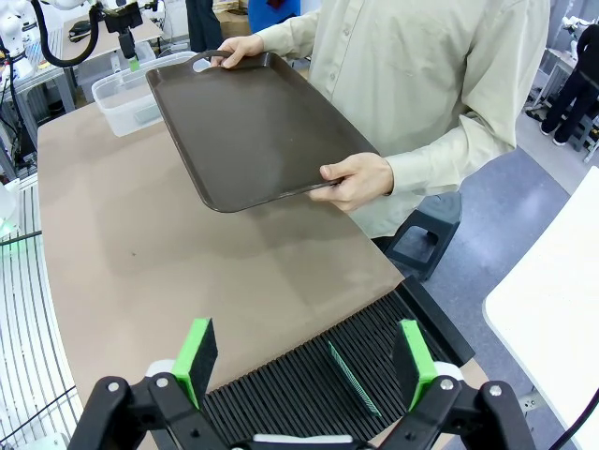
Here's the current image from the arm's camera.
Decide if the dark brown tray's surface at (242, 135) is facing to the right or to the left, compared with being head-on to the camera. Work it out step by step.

Normal (right, down, forward): (0.23, -0.59, -0.78)
Result: right

